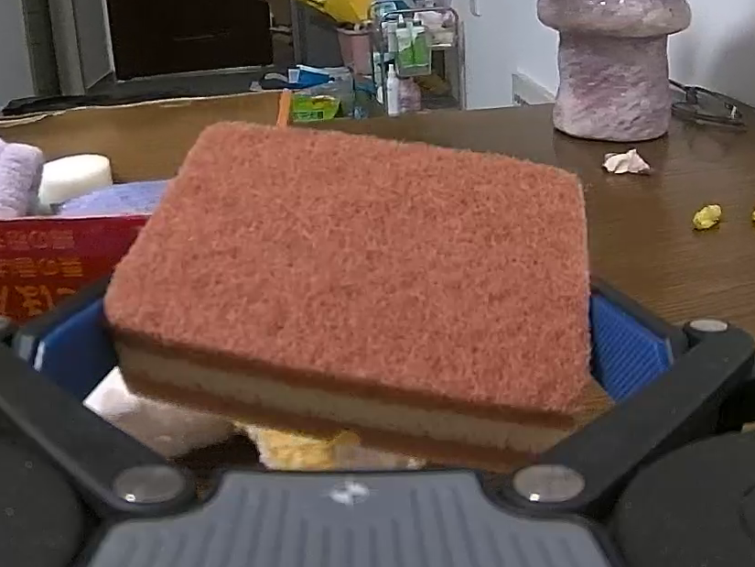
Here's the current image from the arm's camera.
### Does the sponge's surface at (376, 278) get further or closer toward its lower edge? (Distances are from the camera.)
Closer

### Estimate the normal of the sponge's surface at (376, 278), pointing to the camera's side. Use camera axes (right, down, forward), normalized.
(0.08, -0.62, -0.78)

